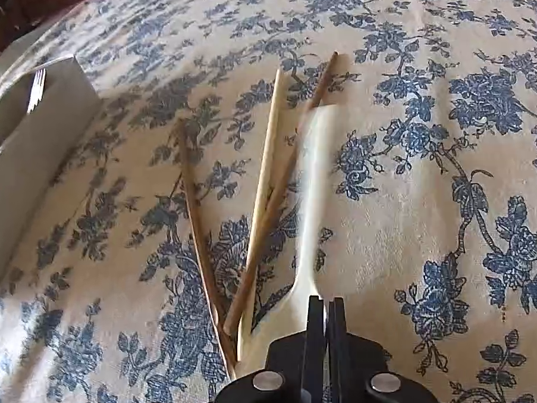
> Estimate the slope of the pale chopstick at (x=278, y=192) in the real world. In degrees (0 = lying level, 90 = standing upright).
1°
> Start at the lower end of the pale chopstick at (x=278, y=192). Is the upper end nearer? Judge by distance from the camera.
no
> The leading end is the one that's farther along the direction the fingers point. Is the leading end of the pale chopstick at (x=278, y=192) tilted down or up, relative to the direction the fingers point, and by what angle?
42° up
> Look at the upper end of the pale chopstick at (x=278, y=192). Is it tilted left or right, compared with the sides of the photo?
right
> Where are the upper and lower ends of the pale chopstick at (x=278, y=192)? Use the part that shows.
(x=335, y=51) and (x=228, y=334)
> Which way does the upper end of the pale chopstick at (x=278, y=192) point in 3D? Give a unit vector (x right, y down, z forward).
[0.30, -0.79, 0.53]
